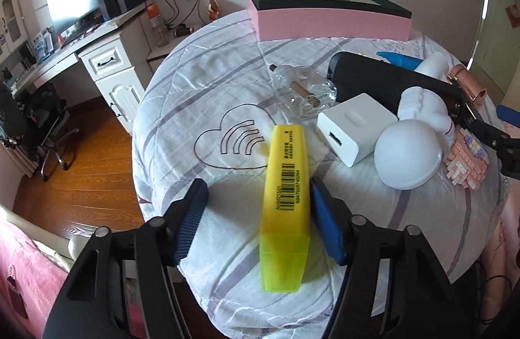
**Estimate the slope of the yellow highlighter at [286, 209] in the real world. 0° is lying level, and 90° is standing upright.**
1°

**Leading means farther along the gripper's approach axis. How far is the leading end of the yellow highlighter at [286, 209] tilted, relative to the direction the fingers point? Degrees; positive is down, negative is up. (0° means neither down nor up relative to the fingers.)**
-36

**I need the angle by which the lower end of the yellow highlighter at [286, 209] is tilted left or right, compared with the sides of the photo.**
2° left

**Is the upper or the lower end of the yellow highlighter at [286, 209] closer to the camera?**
lower

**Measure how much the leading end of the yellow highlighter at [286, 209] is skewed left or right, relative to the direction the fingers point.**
7° right

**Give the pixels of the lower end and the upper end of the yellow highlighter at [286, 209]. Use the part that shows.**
[281, 292] and [287, 124]

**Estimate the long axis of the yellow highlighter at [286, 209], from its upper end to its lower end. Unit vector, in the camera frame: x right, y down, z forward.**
(-0.08, 0.88, -0.47)

